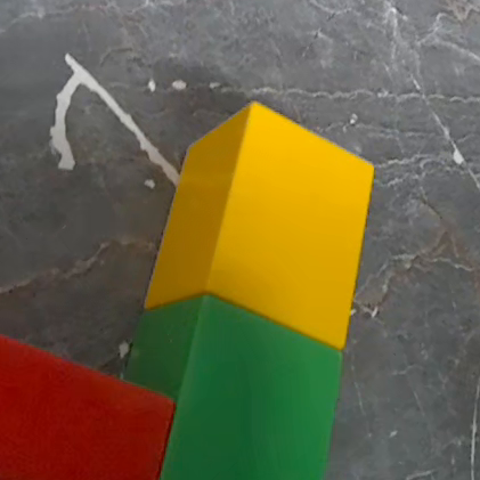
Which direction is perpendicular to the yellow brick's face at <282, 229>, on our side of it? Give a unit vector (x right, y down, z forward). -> x=0.47, y=-0.17, z=-0.87
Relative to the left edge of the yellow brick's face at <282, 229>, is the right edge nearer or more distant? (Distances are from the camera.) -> more distant
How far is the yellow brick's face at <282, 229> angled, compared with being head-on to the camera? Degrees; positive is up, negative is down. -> 12
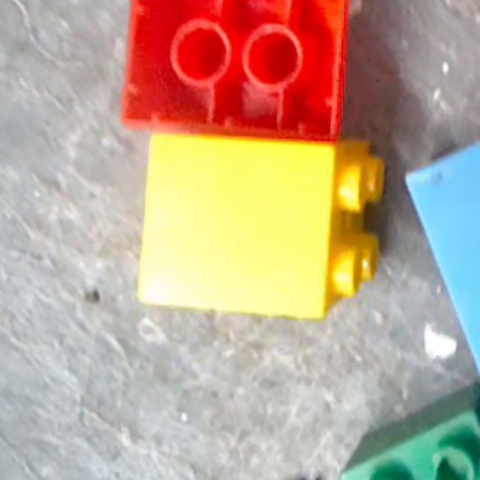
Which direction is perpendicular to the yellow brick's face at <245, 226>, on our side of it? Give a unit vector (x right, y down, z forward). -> x=-0.35, y=0.13, z=-0.93
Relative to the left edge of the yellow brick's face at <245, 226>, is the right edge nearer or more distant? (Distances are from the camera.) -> nearer
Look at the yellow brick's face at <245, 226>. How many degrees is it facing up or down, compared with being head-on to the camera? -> down by 7°
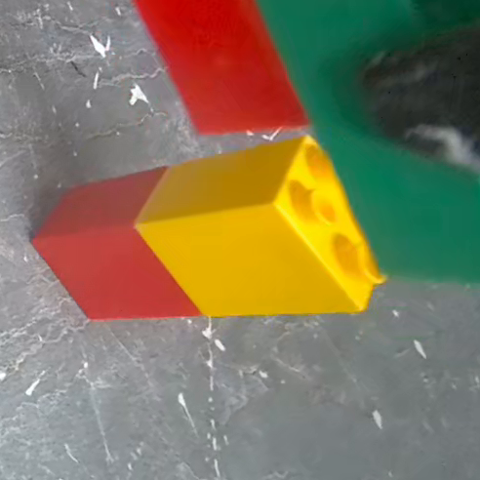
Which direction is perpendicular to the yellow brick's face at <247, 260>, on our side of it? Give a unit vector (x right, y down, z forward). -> x=-0.30, y=0.61, z=-0.74
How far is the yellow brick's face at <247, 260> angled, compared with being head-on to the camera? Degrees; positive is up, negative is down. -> -40
